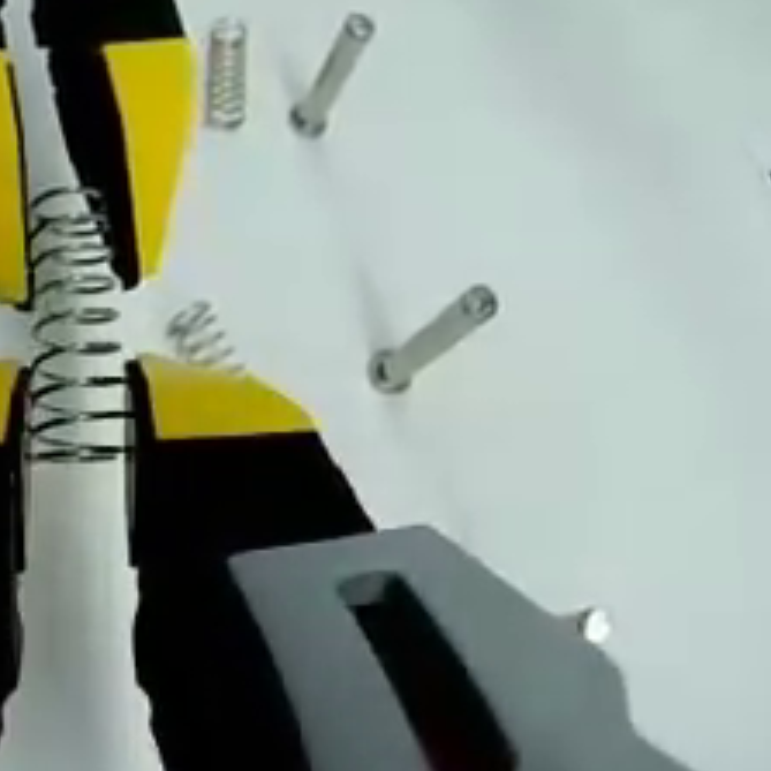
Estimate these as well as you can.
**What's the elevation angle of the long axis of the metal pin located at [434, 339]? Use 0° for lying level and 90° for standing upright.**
90°.

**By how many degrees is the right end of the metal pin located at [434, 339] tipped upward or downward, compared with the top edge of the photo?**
Upward by 39°.

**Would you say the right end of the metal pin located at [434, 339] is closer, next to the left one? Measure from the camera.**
Yes.

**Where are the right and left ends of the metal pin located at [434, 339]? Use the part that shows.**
[492, 290] and [373, 385]

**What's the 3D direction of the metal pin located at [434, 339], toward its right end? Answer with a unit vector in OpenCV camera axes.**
(0.47, -0.33, -0.82)

